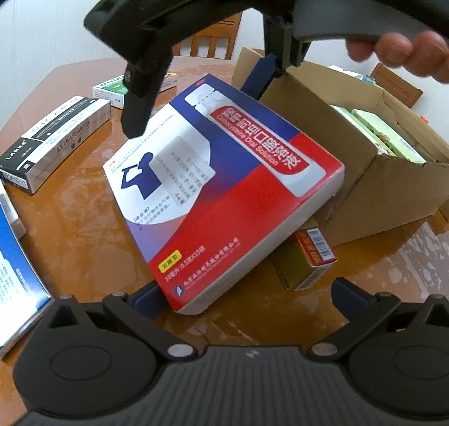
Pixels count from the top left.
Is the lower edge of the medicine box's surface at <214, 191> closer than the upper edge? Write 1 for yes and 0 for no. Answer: 1
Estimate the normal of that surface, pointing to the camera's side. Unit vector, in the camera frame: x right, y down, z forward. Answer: [-0.39, -0.33, -0.86]
